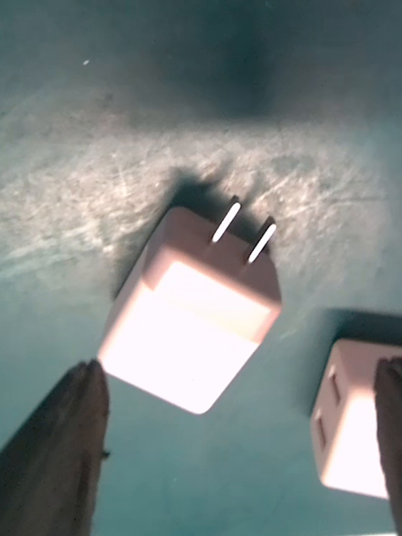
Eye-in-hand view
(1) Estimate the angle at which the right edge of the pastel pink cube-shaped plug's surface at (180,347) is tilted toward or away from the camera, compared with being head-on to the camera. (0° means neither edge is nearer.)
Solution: 5 degrees toward
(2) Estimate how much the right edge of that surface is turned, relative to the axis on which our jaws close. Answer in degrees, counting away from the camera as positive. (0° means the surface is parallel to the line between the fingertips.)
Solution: 1
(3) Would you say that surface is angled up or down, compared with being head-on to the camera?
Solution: down
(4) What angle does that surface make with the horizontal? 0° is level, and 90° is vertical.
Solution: 4 degrees
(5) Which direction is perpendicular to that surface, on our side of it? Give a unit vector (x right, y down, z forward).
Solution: x=-0.03, y=0.55, z=-0.83
